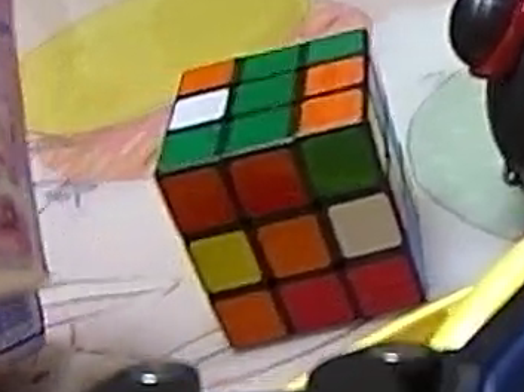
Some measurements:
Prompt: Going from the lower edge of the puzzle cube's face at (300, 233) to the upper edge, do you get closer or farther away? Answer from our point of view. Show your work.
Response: Normal (right, down, forward): x=-0.04, y=0.52, z=-0.85
Result: closer

